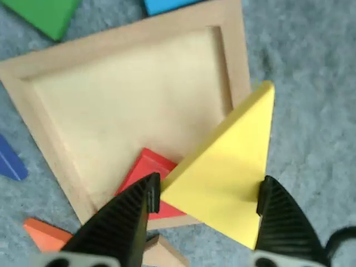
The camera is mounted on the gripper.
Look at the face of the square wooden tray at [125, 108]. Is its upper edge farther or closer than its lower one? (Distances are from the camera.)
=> Closer.
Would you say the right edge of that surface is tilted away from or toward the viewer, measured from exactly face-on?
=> Toward the viewer.
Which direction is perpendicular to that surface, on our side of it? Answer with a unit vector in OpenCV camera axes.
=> [-0.10, 0.44, -0.89]
